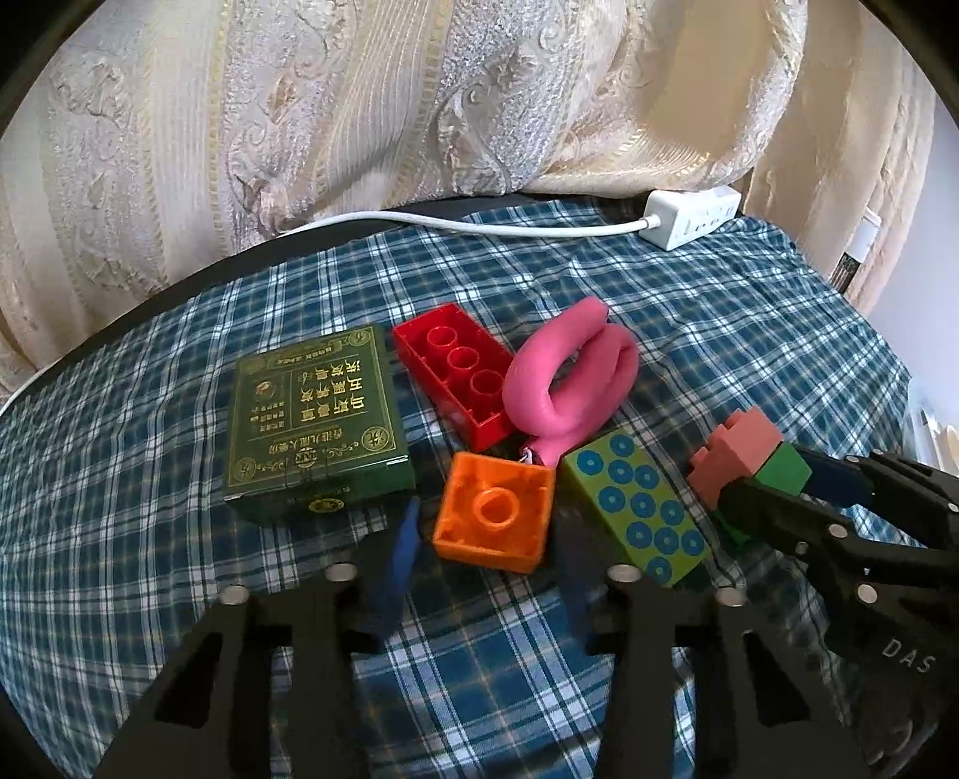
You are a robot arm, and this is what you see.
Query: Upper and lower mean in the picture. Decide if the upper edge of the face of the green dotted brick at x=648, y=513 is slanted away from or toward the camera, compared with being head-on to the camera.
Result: Away from the camera.
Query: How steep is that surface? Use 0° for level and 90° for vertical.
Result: 0 deg.
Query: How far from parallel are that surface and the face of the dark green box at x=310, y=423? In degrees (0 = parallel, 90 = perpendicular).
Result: 2 deg.
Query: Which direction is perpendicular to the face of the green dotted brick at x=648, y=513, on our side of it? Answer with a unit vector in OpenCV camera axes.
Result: x=0.01, y=-0.63, z=-0.78
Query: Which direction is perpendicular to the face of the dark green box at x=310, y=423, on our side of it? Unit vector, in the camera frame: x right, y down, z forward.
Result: x=0.04, y=-0.62, z=-0.78
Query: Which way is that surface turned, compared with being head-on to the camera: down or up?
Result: Up.
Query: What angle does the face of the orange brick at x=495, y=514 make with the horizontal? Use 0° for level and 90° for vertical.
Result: 2 deg.
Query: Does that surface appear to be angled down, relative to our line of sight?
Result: No.
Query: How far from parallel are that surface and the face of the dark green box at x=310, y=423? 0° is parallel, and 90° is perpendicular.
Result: 3 deg.
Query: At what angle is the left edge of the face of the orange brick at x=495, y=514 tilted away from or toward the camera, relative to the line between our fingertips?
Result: 1 deg away from the camera.
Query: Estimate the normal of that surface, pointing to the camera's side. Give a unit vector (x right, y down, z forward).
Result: x=-0.01, y=-0.61, z=-0.79
